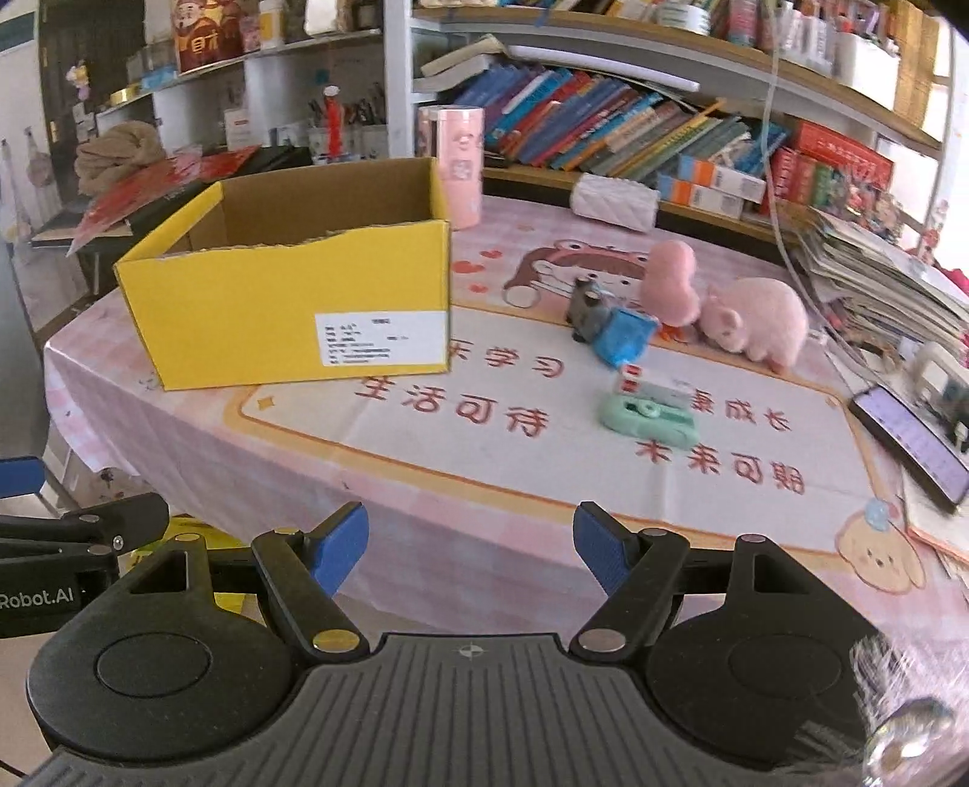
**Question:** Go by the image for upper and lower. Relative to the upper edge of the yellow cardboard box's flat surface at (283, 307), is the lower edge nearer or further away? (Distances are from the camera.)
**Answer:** further away

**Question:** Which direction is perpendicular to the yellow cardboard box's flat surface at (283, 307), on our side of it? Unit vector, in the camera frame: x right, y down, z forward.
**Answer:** x=0.14, y=0.66, z=-0.74

